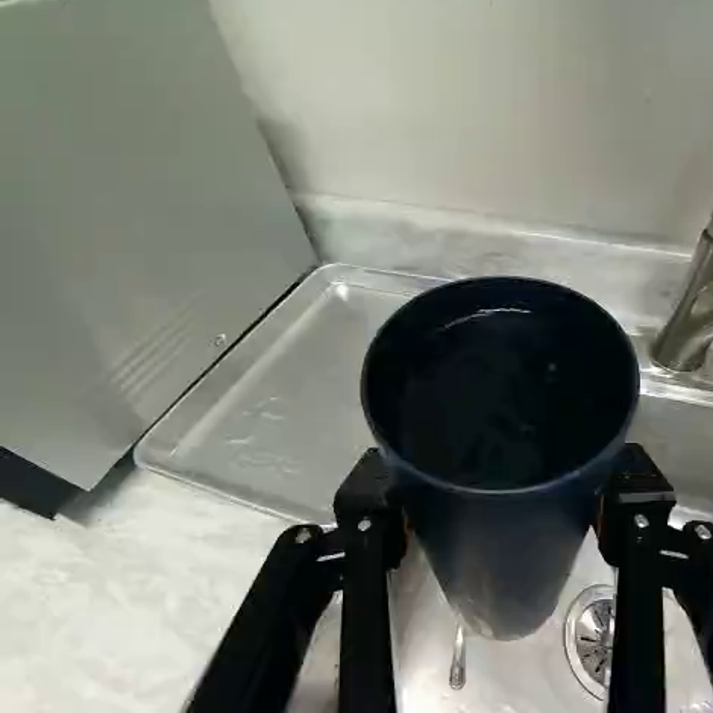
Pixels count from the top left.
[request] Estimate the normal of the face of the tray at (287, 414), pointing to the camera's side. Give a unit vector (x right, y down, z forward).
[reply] (-0.29, -0.69, -0.67)
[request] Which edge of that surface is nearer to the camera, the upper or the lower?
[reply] the lower edge
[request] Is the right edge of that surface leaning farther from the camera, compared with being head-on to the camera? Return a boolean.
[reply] false
